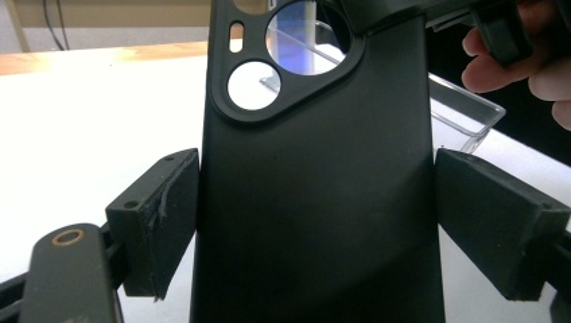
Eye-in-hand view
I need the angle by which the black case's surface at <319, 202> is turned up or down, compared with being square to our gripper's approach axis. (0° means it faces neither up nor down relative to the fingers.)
27 deg up
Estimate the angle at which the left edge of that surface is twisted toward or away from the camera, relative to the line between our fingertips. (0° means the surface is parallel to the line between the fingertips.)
5 deg away
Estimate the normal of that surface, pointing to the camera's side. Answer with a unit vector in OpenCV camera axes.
[-0.09, -0.16, -0.98]
